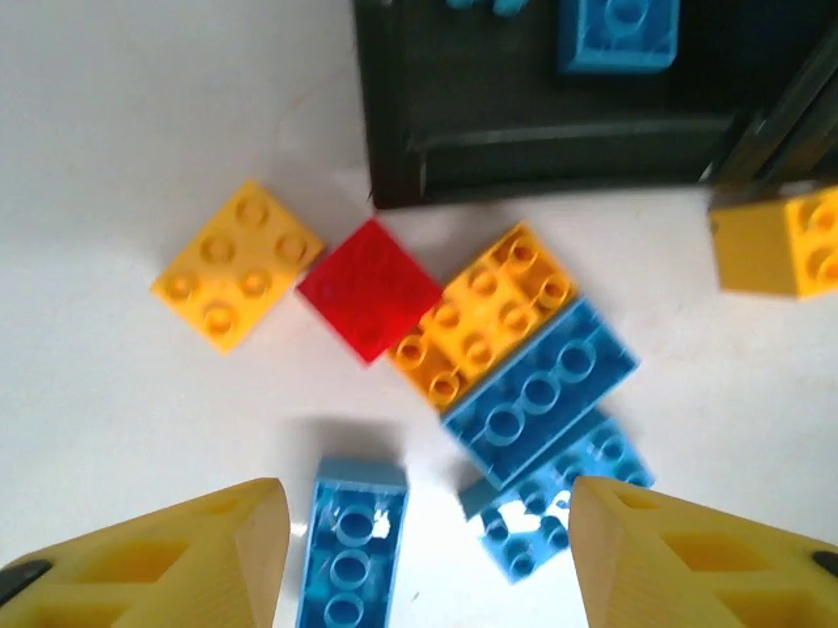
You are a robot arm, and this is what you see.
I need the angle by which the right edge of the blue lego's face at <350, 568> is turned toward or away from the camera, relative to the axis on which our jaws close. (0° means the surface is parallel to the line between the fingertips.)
6° away

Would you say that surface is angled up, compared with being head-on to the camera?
no

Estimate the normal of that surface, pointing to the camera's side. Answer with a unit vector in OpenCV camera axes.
(0.08, 0.09, -0.99)

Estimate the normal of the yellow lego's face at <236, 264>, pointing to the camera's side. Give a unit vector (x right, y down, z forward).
(0.10, 0.09, -0.99)

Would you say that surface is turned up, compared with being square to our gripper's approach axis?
yes

